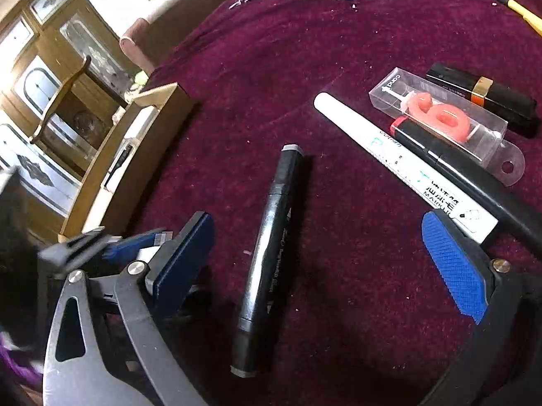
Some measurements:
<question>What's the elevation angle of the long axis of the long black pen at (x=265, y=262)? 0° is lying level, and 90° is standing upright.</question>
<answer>0 degrees</answer>
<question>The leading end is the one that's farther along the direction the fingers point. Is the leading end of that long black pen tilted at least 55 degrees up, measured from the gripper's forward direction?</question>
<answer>no</answer>
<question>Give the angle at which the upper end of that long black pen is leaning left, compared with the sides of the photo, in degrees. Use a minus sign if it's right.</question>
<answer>-13</answer>
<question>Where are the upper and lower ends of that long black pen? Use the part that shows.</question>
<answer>(x=294, y=144) and (x=241, y=377)</answer>
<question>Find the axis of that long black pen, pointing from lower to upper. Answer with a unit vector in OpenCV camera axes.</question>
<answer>x=0.24, y=-0.92, z=0.29</answer>
